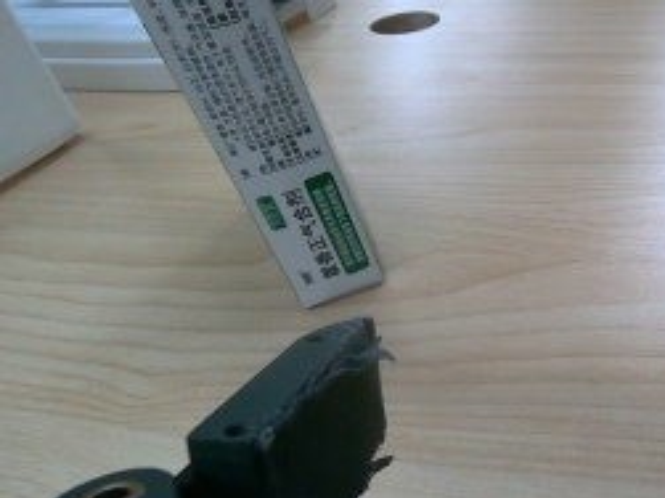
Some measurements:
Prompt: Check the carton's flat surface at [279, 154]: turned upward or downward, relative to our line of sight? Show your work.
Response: Normal (right, down, forward): x=0.15, y=0.51, z=-0.85
Result: down

